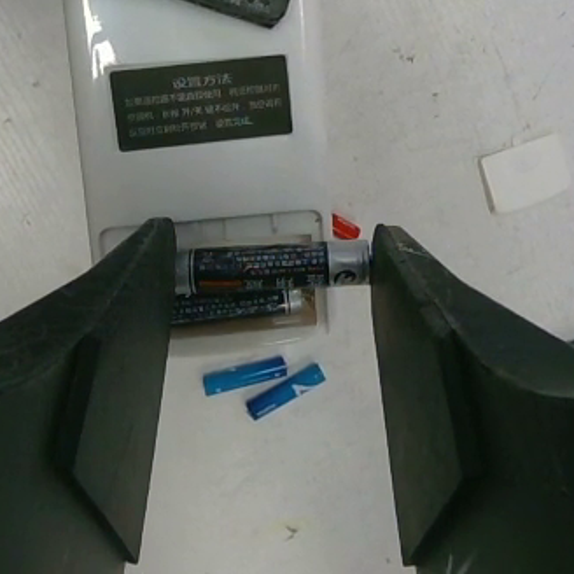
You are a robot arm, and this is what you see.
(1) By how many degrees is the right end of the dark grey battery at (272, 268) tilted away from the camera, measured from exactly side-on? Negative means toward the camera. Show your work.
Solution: Ends: right (370, 261); left (175, 274)
Axis, left to right (right, down, forward): x=1.00, y=-0.07, z=0.02
Result: 0
